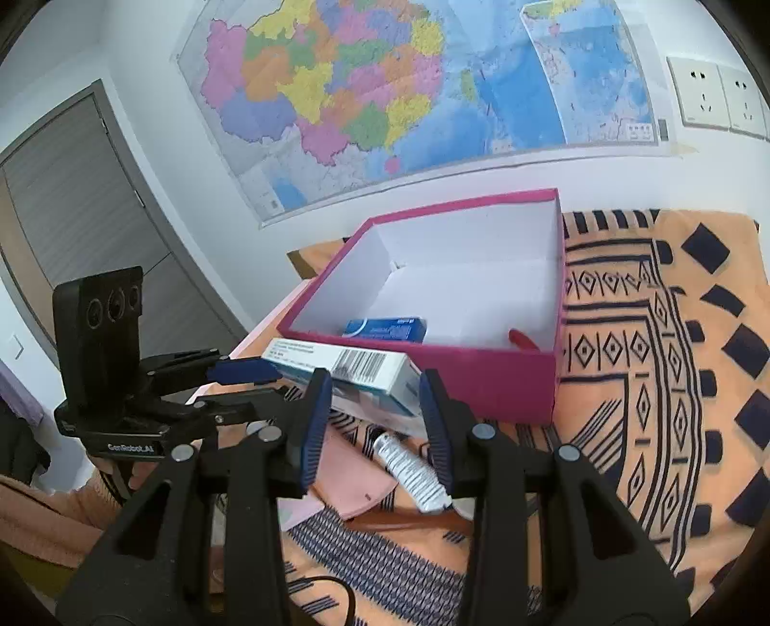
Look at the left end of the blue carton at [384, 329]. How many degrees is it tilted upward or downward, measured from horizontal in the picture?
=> 1 degree up
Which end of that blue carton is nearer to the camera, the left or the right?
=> right
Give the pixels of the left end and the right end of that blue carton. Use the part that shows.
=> [343, 328] and [426, 330]
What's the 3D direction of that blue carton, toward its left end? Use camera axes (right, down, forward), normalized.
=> [-0.83, 0.01, 0.56]
